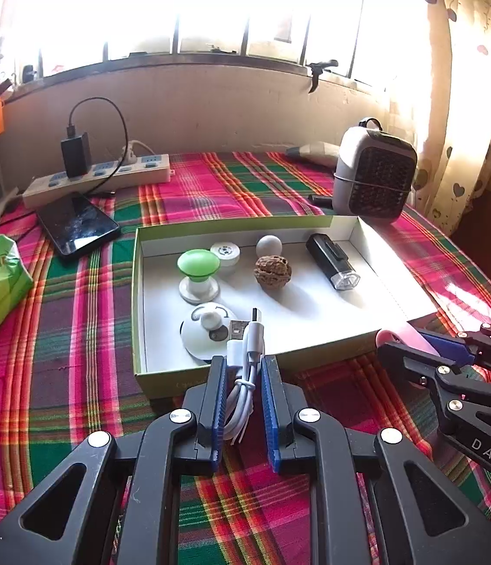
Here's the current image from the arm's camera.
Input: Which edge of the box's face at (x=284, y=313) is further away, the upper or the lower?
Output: upper
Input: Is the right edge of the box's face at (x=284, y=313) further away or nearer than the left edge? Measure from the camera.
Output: further away
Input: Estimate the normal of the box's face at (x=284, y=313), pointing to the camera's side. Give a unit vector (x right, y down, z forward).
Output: [0.11, -0.70, -0.70]
